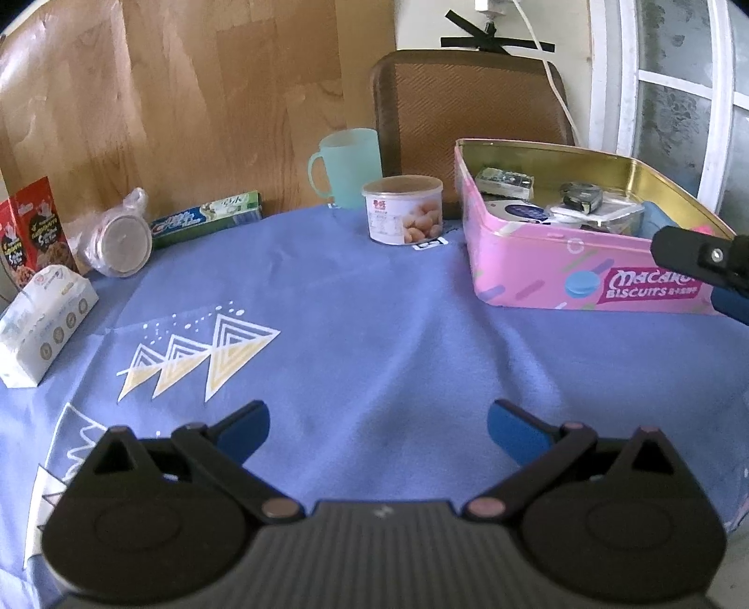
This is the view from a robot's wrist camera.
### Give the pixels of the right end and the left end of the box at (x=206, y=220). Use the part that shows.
(x=261, y=203) and (x=151, y=238)

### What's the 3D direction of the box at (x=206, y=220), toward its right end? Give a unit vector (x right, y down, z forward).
(0.96, -0.24, 0.17)

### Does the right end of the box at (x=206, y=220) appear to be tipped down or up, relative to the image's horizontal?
Up

